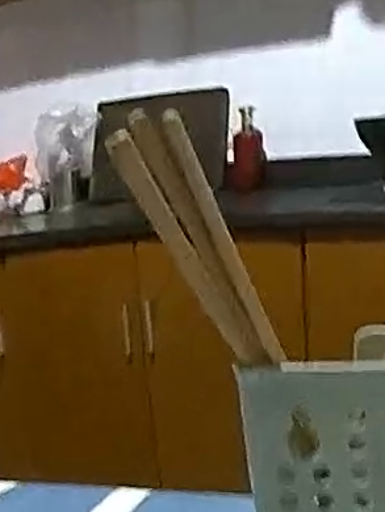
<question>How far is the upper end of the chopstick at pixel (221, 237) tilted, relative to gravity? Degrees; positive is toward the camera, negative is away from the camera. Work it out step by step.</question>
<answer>Ends: upper (167, 108); lower (279, 365)
Axis, lower to upper (right, down, forward): (-0.42, -0.86, -0.29)
Up: (-0.07, -0.99, -0.10)
Result: 13</answer>
